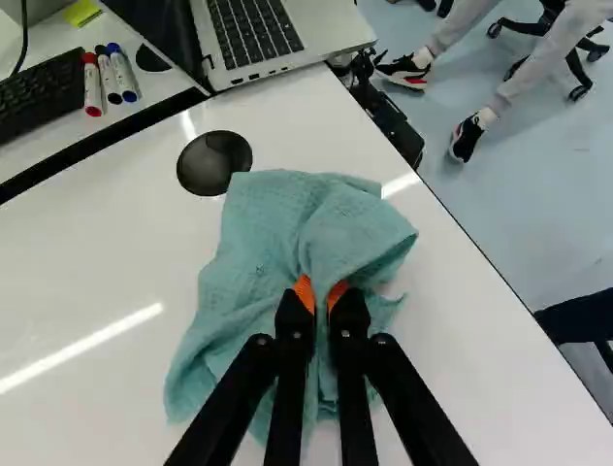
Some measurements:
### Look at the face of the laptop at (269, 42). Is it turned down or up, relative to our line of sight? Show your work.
Normal (right, down, forward): [-0.08, -0.34, -0.94]
Result: up

